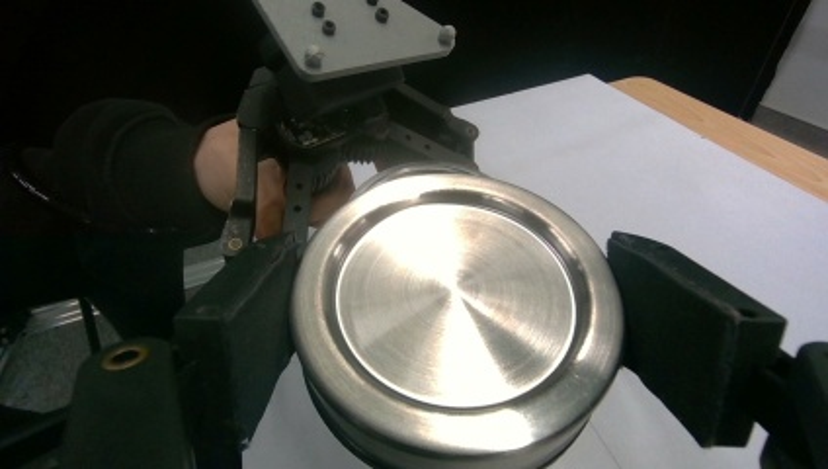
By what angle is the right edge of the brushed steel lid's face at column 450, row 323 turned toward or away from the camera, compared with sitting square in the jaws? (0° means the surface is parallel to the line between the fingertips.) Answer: 0 deg.
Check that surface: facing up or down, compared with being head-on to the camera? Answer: Up.
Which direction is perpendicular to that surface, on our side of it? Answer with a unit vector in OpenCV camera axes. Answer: [0.01, -0.59, -0.81]
